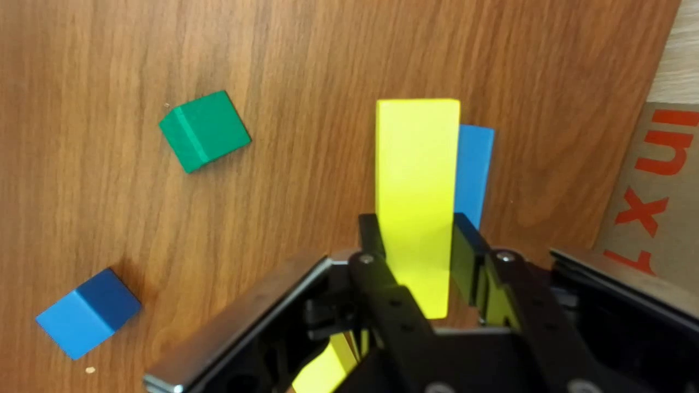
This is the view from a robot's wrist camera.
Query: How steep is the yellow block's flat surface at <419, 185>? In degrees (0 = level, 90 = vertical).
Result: 5 degrees
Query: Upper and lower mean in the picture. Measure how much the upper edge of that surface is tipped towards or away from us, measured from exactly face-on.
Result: 14 degrees towards us
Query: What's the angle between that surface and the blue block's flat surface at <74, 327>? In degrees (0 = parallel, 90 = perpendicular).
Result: 7 degrees
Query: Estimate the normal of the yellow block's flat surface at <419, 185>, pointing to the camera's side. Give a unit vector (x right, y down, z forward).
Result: [0.05, 0.26, -0.97]
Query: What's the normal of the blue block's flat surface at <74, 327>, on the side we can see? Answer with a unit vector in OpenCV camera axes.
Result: [-0.05, 0.20, -0.98]
